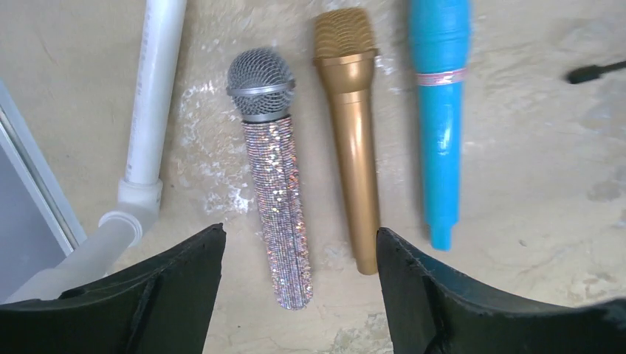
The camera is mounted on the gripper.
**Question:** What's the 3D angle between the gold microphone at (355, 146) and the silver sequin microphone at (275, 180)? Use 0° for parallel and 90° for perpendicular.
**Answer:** 5 deg

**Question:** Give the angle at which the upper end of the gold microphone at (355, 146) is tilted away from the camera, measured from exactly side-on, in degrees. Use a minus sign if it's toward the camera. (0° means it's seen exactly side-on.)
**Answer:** -26

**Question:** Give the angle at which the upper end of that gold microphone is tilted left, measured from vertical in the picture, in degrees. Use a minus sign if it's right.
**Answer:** 6

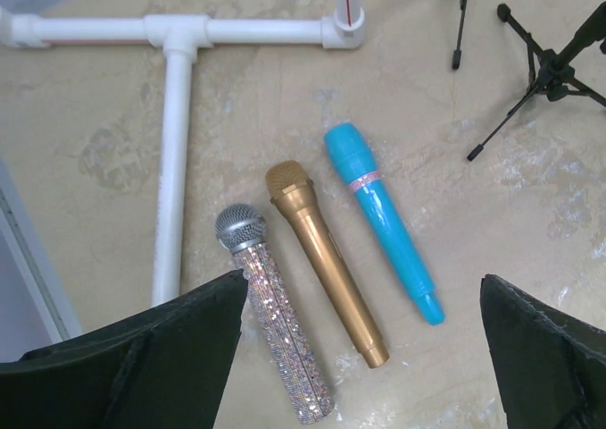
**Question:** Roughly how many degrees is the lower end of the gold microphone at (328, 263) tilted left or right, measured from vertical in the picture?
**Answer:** right by 27 deg

